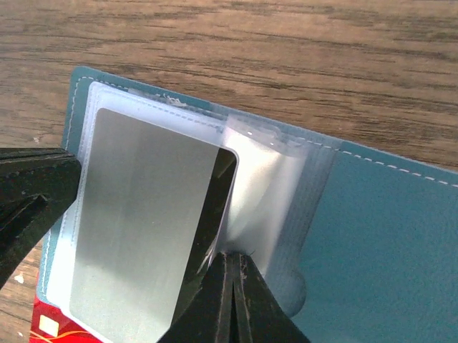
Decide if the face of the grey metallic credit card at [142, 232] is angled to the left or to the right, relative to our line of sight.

To the left

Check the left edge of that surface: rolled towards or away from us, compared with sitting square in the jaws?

Away from us

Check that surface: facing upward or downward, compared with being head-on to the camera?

Downward

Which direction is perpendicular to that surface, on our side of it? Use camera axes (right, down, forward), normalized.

(-0.34, 0.10, -0.94)

